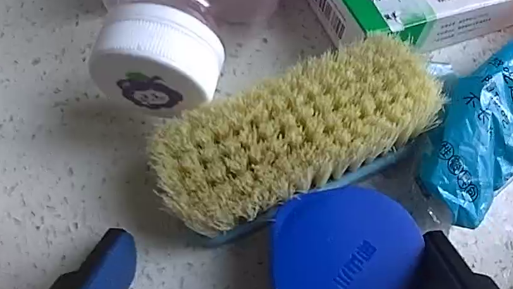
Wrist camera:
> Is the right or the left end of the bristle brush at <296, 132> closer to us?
Left
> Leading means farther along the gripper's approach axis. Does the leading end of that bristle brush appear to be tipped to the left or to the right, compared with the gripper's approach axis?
Right
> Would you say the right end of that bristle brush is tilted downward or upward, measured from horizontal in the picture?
Up
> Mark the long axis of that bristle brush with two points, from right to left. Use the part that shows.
<432, 62> and <159, 200>
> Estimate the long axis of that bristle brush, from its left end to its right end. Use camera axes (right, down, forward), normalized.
(0.89, -0.44, 0.12)
